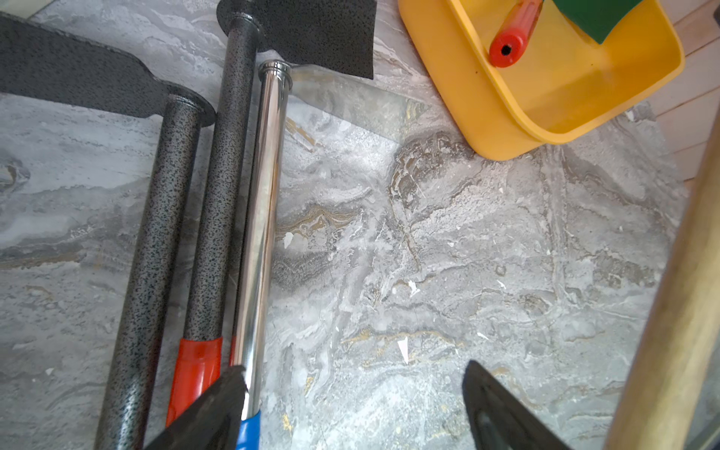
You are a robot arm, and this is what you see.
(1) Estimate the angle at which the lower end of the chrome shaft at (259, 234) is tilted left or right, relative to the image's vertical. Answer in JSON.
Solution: {"direction": "left", "degrees": 6}
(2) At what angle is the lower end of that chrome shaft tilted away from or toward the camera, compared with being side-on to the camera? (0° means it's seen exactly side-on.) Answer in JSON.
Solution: {"direction": "toward", "degrees": 15}
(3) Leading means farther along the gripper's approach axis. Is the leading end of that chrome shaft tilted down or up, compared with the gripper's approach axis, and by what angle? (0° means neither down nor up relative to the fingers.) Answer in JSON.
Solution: {"direction": "up", "degrees": 50}
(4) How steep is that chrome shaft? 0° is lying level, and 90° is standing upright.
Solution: 0 deg
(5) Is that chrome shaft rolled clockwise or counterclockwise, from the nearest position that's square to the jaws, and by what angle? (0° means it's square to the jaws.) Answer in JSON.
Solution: {"direction": "clockwise", "degrees": 2}
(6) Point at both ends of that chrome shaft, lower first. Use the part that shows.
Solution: (240, 420) and (277, 60)
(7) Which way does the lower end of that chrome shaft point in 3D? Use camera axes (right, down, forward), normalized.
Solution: [-0.02, 0.97, -0.24]
